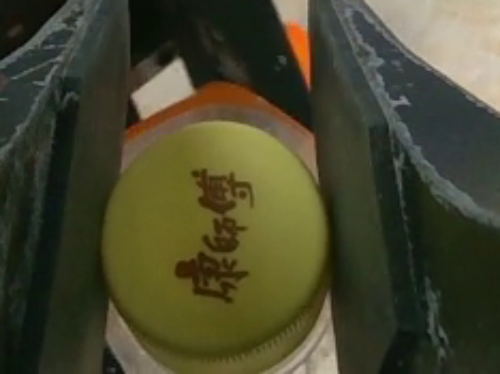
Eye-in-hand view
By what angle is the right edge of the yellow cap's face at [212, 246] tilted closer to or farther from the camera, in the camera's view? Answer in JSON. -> {"direction": "closer", "degrees": 2}
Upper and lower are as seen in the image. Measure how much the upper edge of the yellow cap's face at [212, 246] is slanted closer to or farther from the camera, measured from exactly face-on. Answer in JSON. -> {"direction": "farther", "degrees": 6}
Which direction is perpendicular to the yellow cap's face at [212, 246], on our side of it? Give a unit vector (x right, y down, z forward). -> (0.00, -0.16, -0.99)
